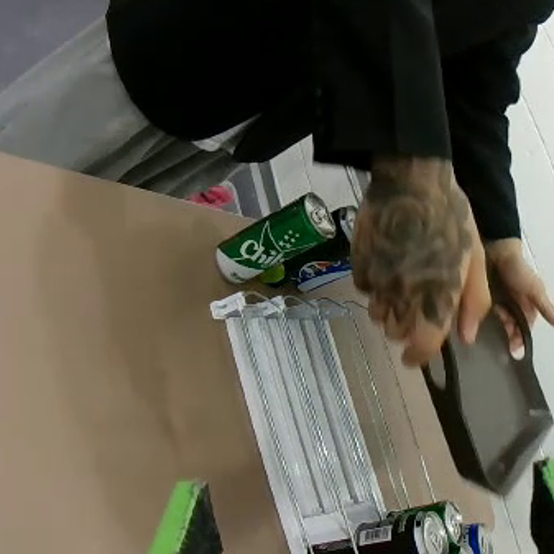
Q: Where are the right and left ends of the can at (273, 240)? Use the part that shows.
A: (328, 212) and (219, 268)
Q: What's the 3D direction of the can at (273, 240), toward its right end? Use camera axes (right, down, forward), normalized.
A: [0.79, -0.36, -0.50]
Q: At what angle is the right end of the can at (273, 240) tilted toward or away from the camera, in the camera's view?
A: Toward the camera by 29 degrees.
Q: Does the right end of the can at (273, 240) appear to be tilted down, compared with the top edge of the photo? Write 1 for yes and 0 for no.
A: 0
